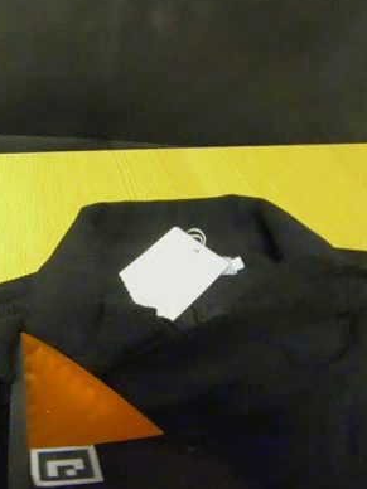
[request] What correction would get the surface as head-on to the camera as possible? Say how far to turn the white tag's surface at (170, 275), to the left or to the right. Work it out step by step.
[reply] Normal (right, down, forward): [0.25, -0.59, -0.77]
Result: turn it to the left by 16 deg
